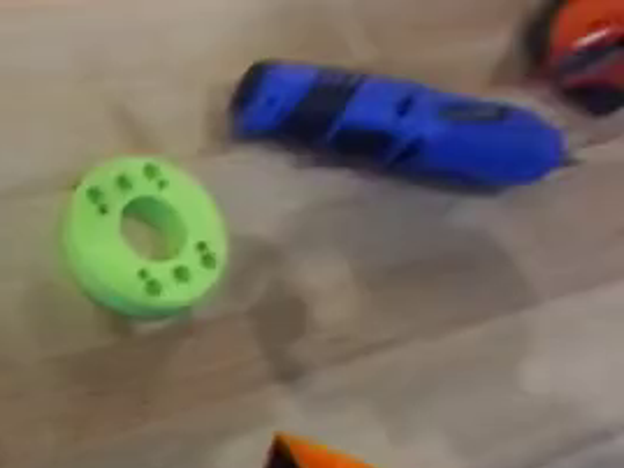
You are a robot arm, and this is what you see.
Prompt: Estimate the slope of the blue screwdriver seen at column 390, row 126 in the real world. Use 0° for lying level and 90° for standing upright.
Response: 2 deg

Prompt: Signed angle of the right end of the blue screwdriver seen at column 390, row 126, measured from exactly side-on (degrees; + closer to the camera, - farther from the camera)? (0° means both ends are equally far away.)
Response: -34

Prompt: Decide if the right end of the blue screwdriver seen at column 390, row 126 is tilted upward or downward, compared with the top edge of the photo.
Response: downward

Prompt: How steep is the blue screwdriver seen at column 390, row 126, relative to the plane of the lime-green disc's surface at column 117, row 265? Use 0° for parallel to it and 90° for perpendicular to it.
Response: 1 deg

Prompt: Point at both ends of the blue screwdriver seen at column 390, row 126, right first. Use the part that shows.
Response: column 566, row 166 and column 236, row 91

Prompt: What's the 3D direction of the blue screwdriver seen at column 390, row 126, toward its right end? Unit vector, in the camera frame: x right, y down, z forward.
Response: [0.82, 0.22, 0.53]

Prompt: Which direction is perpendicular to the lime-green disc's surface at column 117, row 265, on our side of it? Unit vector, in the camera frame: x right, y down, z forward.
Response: [0.58, -0.44, -0.69]

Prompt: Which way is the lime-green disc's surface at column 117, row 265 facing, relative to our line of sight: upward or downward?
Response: upward

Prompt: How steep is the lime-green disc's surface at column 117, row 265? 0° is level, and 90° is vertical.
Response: 2 deg

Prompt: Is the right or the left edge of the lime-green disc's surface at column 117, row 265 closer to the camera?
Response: the left edge

